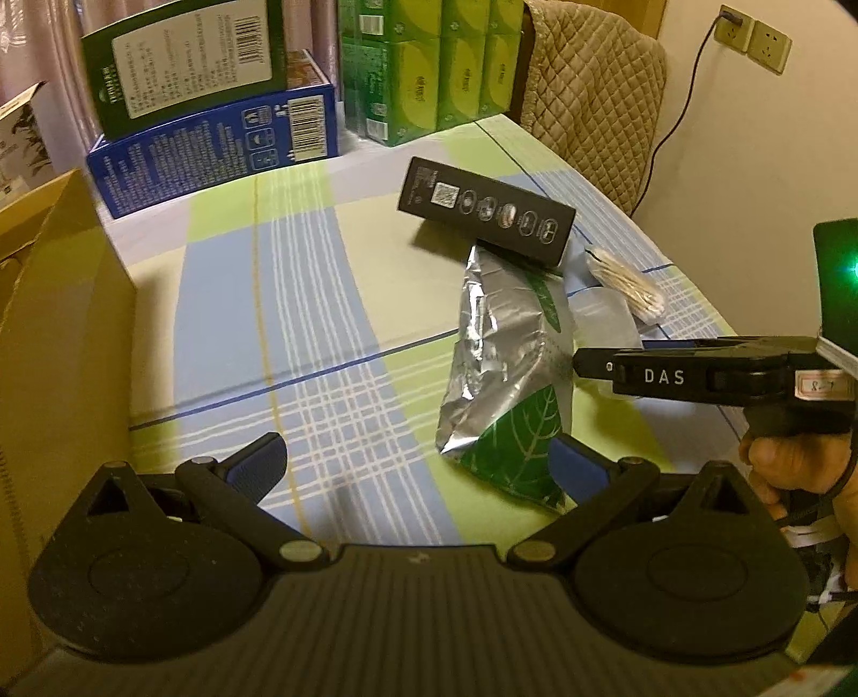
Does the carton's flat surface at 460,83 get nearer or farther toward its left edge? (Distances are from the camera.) Nearer
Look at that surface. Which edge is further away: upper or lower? Lower
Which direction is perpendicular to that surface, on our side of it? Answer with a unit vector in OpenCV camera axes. (0.69, 0.60, -0.40)
